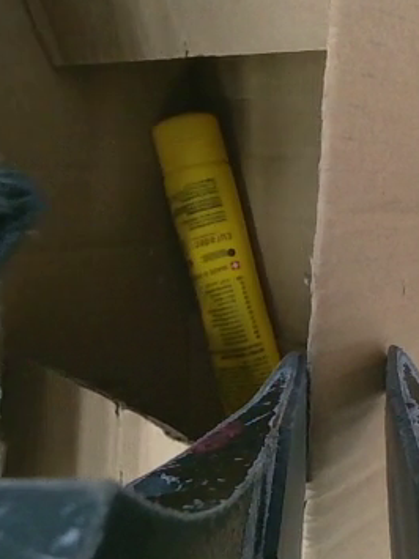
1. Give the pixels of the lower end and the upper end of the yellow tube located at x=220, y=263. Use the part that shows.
x=255, y=406 and x=183, y=114
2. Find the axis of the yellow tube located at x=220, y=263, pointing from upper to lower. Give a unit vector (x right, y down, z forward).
x=0.24, y=0.97, z=0.04
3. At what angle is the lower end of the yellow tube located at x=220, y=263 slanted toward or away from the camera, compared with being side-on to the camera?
Away by 1°.
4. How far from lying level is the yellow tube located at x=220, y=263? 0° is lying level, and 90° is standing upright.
6°.
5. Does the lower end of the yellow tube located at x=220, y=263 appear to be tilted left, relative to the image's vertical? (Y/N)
N
